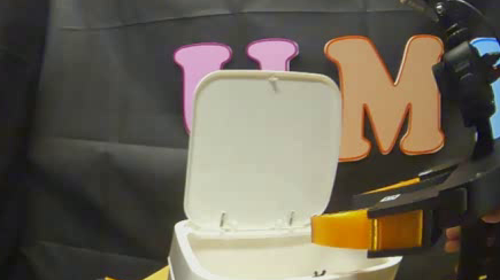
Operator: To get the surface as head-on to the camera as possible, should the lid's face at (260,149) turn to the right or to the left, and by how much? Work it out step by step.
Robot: Normal (right, down, forward): x=0.25, y=0.17, z=-0.95
Result: turn it left by 16 degrees
